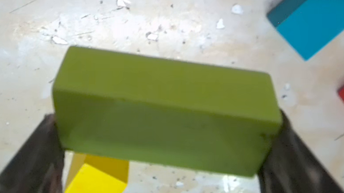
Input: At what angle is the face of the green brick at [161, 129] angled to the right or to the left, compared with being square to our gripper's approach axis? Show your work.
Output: Normal (right, down, forward): x=-0.04, y=0.78, z=-0.62
Fingers: x=-0.03, y=-0.76, z=0.65
Result: left by 4 degrees
